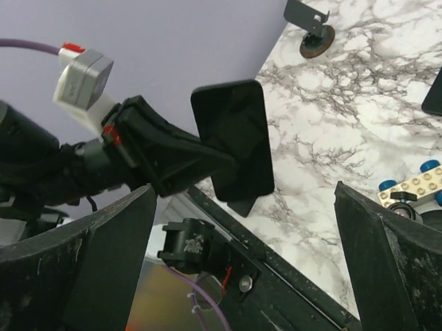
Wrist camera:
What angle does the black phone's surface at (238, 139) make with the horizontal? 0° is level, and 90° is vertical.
76°
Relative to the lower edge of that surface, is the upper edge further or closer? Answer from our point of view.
closer
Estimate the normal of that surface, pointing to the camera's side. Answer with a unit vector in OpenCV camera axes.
[0.01, 0.57, -0.82]
